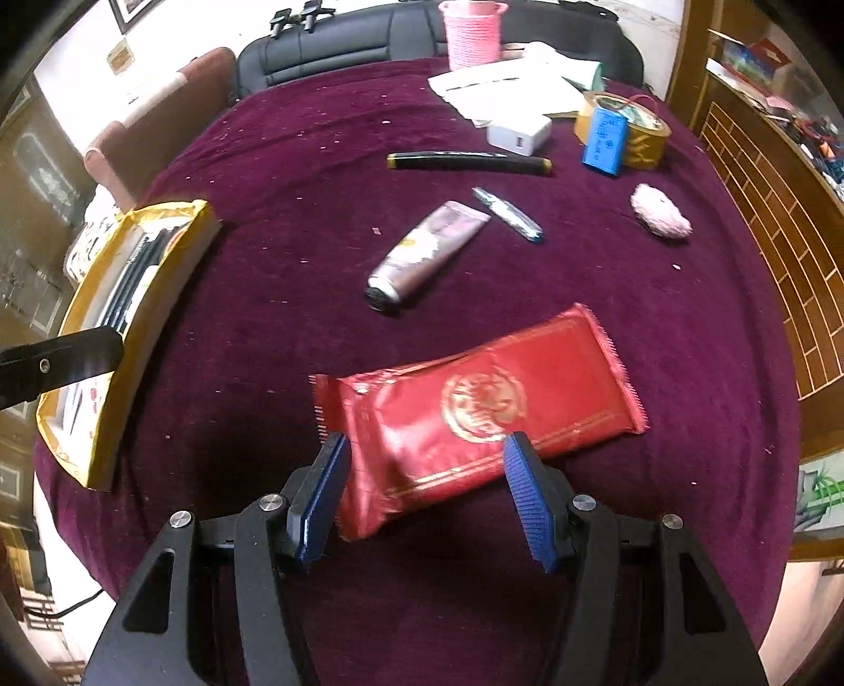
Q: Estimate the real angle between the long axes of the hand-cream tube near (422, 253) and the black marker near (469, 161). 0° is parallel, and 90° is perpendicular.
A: 61°
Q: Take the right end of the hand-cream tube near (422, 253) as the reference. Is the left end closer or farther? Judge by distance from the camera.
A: closer
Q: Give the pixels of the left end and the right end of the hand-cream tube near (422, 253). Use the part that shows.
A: (368, 305) and (478, 203)
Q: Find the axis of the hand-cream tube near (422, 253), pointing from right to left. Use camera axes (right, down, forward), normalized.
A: x=-0.61, y=0.70, z=-0.38
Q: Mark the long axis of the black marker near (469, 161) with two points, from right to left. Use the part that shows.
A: (552, 168) and (386, 162)
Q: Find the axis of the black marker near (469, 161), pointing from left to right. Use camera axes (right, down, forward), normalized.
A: x=0.99, y=0.08, z=-0.15
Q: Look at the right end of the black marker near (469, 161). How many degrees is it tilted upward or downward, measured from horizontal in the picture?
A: down by 2°
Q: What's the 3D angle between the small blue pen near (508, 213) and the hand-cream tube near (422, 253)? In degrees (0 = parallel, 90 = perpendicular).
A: 76°
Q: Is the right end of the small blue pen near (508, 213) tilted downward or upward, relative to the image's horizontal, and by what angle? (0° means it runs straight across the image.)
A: down by 36°
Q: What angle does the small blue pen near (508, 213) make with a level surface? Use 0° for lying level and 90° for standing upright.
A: 2°
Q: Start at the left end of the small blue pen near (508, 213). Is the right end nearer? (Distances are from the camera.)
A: yep
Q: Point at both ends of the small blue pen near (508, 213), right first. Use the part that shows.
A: (543, 240) and (472, 188)
